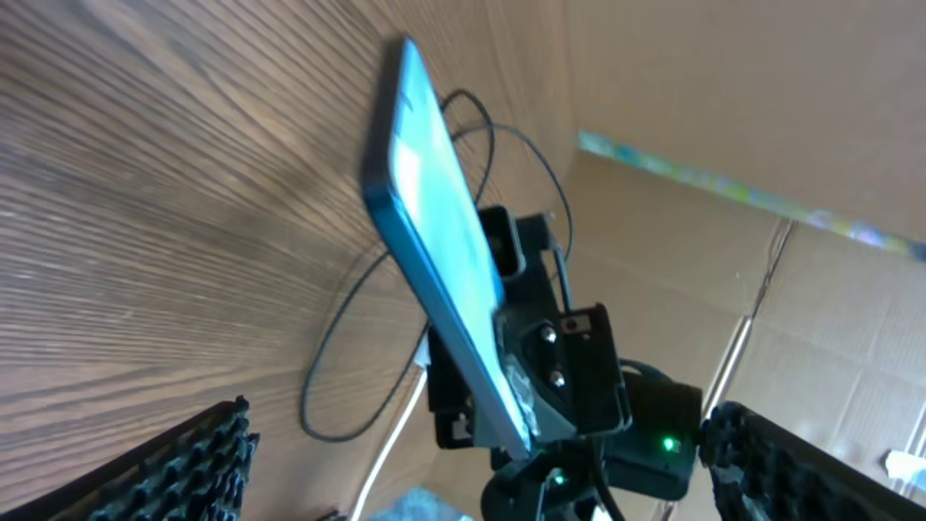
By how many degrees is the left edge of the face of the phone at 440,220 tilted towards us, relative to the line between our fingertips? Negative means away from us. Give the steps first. Normal (right, down, forward): x=0.96, y=-0.19, z=-0.21
Line between the fingertips: x=1.00, y=0.01, z=0.00
Result: 73
